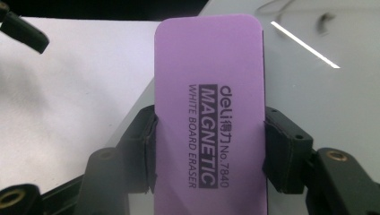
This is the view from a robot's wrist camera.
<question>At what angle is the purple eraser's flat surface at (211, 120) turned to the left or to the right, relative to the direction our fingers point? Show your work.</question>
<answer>Normal (right, down, forward): x=-0.12, y=-0.03, z=-0.99
Fingers: x=-0.01, y=-0.30, z=0.96
Result: 8 degrees left</answer>
